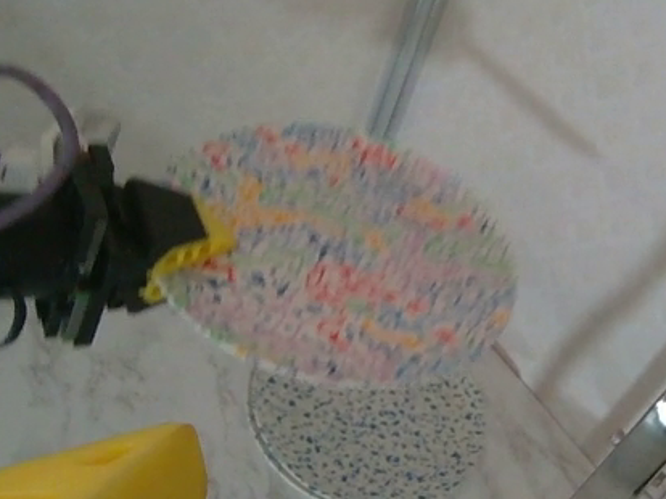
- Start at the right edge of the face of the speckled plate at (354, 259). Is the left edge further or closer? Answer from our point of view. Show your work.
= Normal (right, down, forward): x=0.20, y=-0.69, z=-0.70
Result: closer
